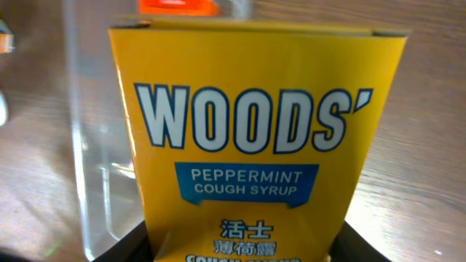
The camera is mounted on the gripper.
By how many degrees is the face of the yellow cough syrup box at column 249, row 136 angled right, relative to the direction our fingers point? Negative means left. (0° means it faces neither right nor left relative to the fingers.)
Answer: -1
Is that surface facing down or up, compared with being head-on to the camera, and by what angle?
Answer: 25° down
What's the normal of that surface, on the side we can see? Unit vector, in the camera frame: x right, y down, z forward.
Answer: (-0.02, 0.40, -0.92)
